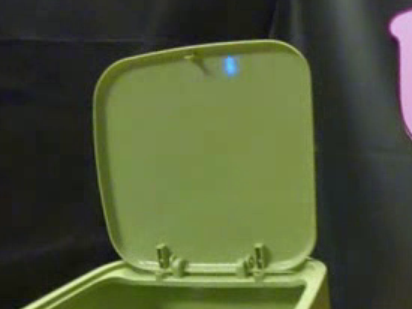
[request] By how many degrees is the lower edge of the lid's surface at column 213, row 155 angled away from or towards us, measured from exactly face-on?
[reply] Away by 12°
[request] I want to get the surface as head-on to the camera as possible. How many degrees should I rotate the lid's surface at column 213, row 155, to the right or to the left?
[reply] Turn it right by 24°
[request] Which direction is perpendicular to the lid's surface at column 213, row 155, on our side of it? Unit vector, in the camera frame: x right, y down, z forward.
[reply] [-0.41, 0.19, -0.89]
